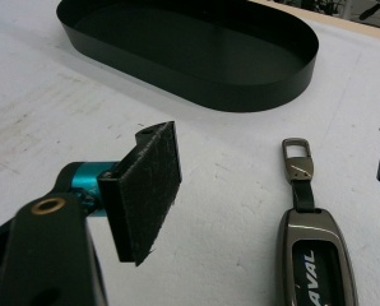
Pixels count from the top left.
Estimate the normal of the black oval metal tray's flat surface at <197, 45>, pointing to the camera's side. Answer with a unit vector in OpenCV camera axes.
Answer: [-0.15, -0.64, -0.76]
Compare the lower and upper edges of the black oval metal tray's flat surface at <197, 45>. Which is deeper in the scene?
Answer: The upper edge
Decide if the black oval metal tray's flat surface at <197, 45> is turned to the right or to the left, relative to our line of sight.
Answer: To the left
